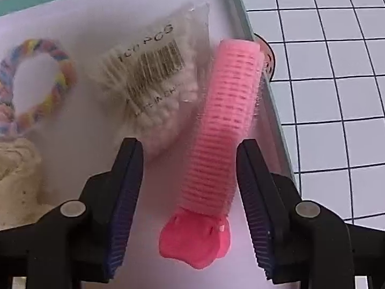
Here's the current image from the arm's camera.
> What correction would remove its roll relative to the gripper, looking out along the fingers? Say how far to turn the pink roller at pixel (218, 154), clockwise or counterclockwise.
turn it 18 deg counterclockwise
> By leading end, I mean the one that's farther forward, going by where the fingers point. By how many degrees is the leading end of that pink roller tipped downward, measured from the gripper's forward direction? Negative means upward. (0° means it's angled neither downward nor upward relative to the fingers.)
-55
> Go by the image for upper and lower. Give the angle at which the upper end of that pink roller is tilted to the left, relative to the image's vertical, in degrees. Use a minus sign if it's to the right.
-14
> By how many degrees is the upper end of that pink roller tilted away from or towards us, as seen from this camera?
6 deg away from us
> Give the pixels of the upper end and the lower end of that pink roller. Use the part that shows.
(244, 39) and (187, 266)
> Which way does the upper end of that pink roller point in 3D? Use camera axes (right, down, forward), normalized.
(0.25, -0.96, 0.10)
